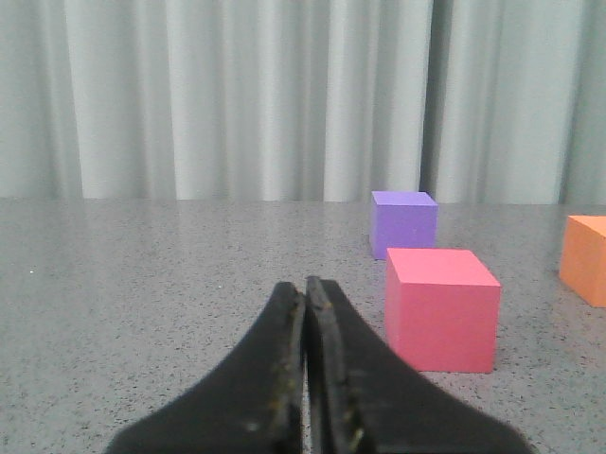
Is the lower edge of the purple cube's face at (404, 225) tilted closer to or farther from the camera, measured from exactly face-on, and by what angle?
20 degrees farther
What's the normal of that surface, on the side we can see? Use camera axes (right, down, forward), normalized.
(-0.03, 0.34, -0.94)
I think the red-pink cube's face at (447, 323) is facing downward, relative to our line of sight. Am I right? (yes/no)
yes
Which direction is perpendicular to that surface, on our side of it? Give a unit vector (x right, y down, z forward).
(-0.08, 0.32, -0.94)
